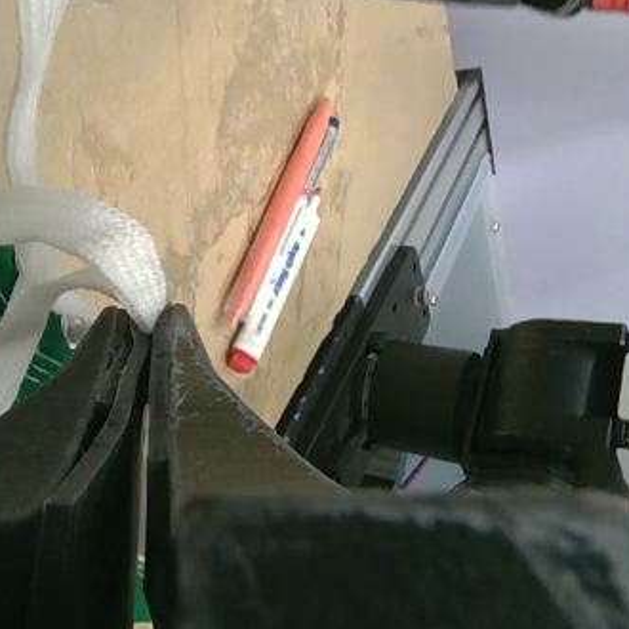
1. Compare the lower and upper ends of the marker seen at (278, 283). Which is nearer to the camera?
Lower.
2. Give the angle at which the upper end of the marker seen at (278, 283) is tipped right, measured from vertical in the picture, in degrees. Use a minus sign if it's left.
25
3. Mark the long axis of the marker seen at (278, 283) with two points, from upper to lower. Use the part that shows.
(318, 195) and (237, 372)
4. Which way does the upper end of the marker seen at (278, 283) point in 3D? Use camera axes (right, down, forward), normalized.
x=0.35, y=-0.81, z=0.48
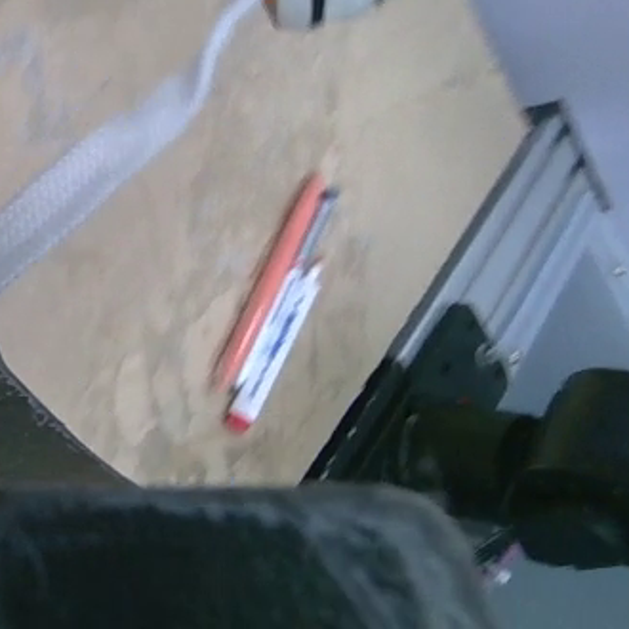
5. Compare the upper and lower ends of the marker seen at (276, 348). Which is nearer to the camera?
Lower.
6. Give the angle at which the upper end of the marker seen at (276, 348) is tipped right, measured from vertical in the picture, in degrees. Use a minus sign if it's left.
27
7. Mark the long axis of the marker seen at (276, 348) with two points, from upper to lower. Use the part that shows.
(320, 264) and (233, 431)
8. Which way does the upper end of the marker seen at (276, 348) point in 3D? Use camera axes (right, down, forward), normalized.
x=0.40, y=-0.79, z=0.46
